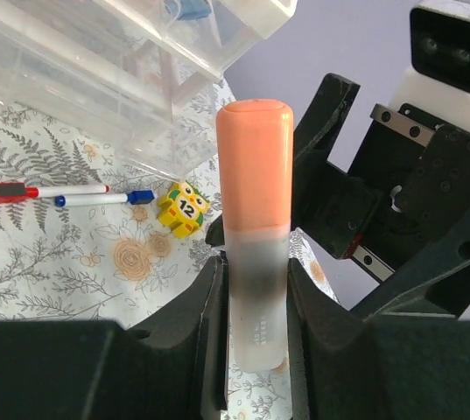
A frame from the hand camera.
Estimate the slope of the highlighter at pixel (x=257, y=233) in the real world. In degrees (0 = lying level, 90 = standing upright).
38 degrees
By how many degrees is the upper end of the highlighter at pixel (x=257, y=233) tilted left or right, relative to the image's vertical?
0 degrees
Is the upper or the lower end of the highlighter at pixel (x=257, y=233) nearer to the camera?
Upper
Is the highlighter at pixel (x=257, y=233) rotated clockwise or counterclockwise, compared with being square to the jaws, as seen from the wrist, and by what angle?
0 degrees
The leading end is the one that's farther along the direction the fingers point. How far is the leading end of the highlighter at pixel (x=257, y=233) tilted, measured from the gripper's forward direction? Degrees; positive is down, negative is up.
-67
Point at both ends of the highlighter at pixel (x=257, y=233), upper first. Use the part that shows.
(x=257, y=99) and (x=257, y=371)
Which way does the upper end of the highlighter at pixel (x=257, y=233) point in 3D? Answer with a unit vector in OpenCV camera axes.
(-0.03, -0.89, -0.45)
